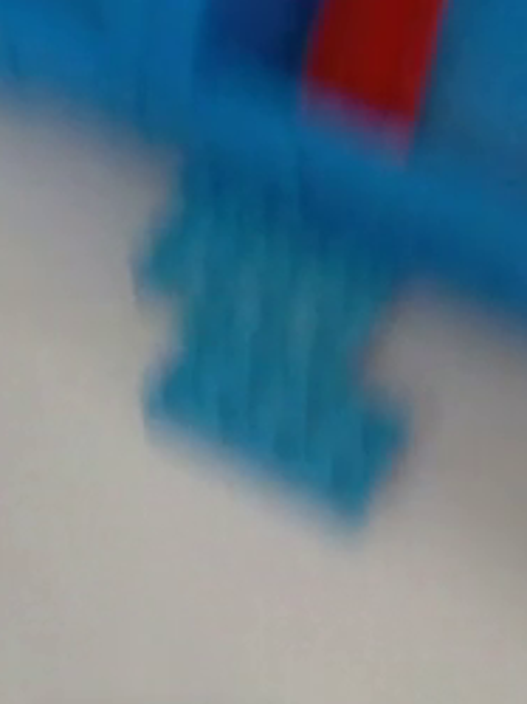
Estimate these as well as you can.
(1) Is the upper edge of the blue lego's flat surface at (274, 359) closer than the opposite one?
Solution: No.
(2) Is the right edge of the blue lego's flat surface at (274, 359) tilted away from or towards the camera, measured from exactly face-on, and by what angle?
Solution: Towards by 1°.
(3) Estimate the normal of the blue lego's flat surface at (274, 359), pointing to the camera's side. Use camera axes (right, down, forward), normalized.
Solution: [-0.03, -0.39, -0.92]
